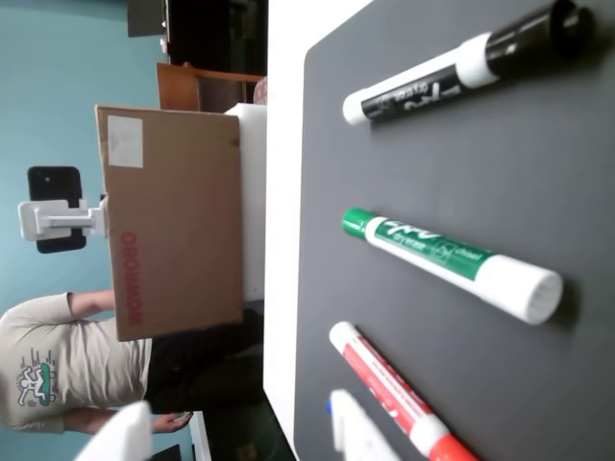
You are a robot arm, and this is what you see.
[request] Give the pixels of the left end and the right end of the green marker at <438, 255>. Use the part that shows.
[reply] <344, 215> and <556, 306>
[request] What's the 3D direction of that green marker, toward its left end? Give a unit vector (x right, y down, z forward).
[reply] [-0.38, -0.25, 0.89]
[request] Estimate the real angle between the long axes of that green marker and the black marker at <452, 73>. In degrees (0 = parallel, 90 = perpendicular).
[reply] 8 degrees
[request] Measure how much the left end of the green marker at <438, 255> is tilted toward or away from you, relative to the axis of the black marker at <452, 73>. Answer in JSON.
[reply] {"direction": "toward", "degrees": 1}
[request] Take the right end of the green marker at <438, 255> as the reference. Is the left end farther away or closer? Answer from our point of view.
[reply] farther away
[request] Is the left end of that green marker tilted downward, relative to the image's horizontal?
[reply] no
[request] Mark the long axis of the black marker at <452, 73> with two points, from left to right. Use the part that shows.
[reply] <344, 116> and <591, 22>
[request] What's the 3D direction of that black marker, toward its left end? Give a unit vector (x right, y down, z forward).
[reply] [-0.40, -0.11, 0.91]
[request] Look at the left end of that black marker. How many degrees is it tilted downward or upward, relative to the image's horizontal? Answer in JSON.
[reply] {"direction": "down", "degrees": 21}
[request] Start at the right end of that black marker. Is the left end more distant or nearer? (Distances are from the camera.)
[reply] more distant
